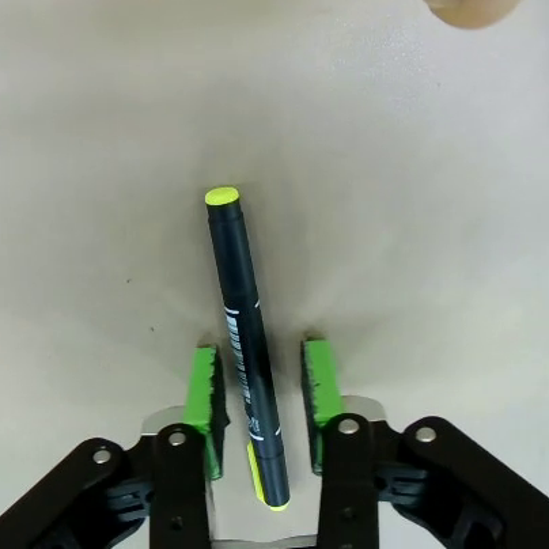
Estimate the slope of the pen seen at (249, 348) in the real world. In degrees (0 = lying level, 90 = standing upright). 0°
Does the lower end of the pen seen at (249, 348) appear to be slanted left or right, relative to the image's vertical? right
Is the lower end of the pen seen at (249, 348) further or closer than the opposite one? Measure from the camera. further
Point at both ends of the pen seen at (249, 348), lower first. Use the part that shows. (276, 510) and (222, 187)
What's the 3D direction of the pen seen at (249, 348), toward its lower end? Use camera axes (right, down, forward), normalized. (0.11, 0.88, 0.46)
